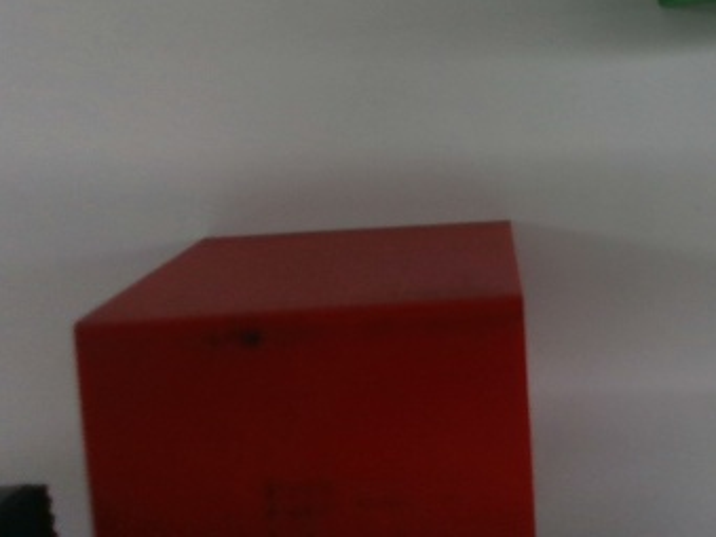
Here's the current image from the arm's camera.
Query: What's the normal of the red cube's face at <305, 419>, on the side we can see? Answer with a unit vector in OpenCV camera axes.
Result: x=-0.19, y=0.24, z=-0.95
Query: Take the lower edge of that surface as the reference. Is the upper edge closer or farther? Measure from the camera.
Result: Closer.
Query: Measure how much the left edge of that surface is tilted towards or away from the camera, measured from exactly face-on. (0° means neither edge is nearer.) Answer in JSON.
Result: {"direction": "away", "degrees": 14}
